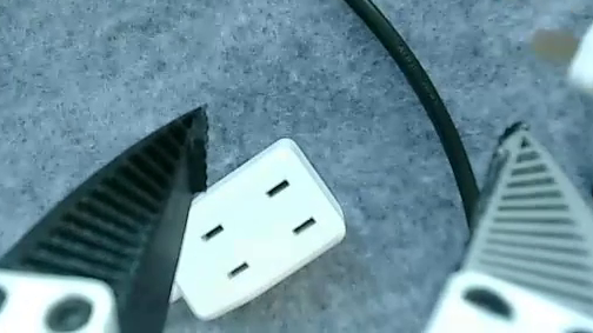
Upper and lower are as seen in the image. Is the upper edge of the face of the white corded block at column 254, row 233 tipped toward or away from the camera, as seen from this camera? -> toward the camera
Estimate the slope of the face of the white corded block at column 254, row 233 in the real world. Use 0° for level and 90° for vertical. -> 2°
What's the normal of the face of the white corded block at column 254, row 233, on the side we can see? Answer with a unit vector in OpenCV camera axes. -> x=-0.03, y=0.21, z=-0.98
